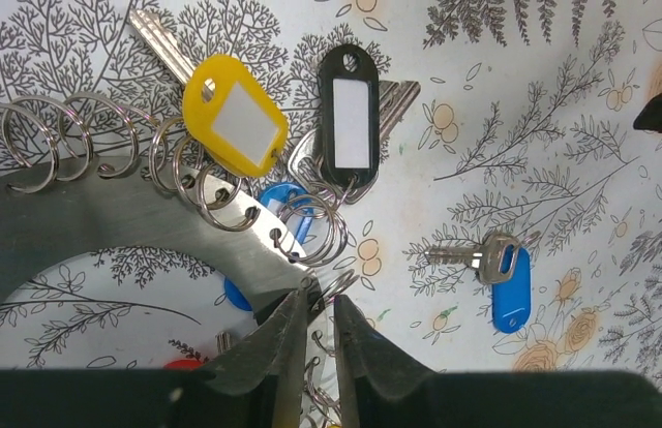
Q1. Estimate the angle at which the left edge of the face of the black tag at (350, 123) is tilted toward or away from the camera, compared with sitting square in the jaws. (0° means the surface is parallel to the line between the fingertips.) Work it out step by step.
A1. Normal (right, down, forward): (0.45, 0.08, -0.89)
Line between the fingertips: (1.00, 0.00, 0.01)
Result: 26 deg toward

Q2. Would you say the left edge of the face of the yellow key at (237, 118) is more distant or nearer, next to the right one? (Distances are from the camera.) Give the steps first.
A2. Normal (right, down, forward): (0.82, 0.44, -0.36)
Result: nearer

